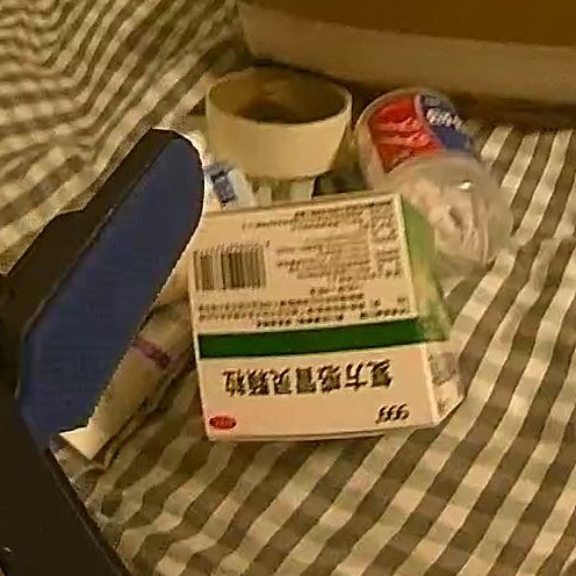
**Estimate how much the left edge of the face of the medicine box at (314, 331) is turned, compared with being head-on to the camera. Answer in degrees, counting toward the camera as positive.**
-16

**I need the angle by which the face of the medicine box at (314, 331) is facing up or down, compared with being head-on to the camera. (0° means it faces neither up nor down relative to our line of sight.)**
up by 1°

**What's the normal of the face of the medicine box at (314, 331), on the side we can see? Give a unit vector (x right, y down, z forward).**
(-0.30, -0.08, -0.95)

